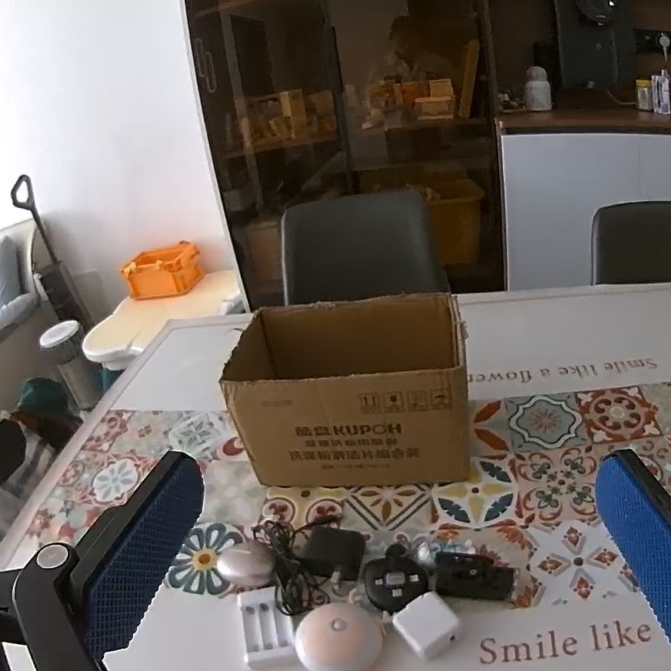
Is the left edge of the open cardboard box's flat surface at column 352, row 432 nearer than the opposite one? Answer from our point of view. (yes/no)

no

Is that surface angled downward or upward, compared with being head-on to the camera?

down

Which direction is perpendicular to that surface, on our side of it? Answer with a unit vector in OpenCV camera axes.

[-0.16, 0.54, -0.83]

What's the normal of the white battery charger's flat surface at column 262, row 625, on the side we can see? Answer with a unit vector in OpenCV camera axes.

[-0.18, -0.87, -0.46]

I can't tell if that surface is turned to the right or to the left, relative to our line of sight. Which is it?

left

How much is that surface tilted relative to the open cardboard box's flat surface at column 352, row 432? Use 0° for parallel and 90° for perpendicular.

86°

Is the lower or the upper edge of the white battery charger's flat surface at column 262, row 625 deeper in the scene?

upper

